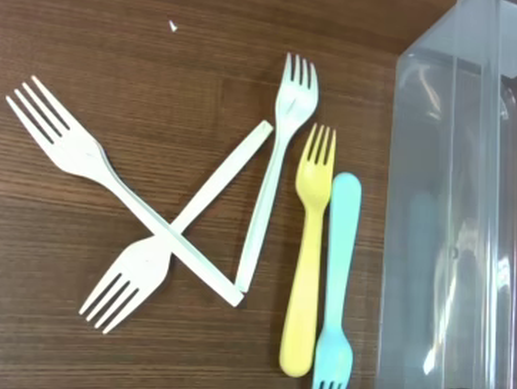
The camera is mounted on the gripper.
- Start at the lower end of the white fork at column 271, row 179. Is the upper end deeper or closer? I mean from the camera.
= Deeper
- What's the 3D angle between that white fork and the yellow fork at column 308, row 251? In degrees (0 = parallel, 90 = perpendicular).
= 10 deg
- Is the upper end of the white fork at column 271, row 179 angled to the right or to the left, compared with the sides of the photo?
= To the right
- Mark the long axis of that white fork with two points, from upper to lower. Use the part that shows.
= column 307, row 58 and column 238, row 290
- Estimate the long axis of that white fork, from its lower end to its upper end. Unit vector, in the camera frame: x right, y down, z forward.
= x=0.27, y=-0.92, z=0.28
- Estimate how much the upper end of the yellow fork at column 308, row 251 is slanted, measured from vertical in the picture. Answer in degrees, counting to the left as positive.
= -6
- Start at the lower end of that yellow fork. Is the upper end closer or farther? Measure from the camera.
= Farther
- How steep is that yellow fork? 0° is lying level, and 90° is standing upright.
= 1 deg
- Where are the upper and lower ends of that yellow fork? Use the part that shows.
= column 321, row 125 and column 296, row 377
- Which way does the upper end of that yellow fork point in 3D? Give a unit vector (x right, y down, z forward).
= x=0.12, y=-0.94, z=0.33
